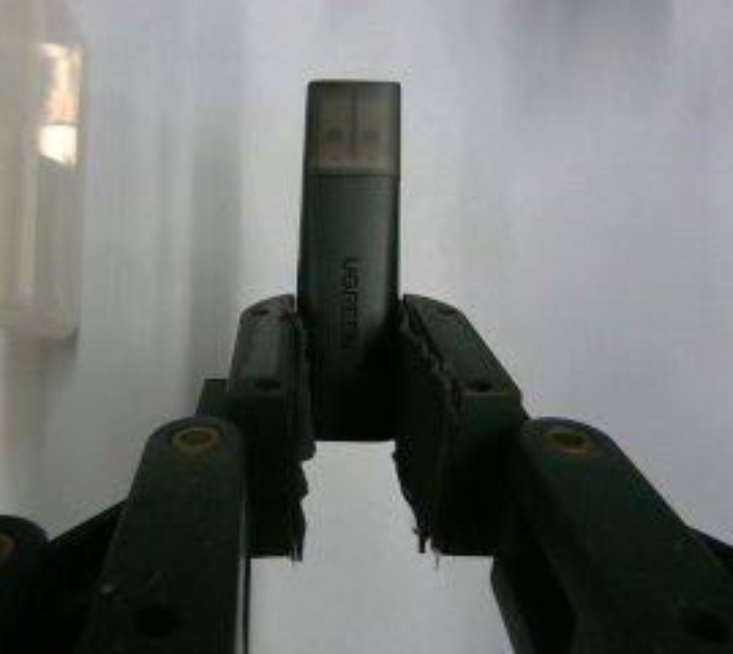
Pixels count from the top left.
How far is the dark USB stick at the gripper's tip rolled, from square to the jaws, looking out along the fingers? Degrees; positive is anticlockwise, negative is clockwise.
0
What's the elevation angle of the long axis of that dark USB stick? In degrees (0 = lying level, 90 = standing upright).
12°
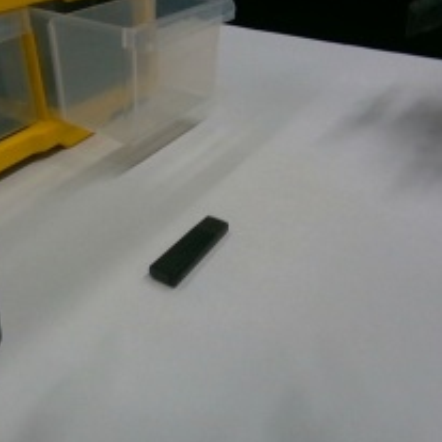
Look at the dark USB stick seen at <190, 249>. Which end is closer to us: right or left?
left
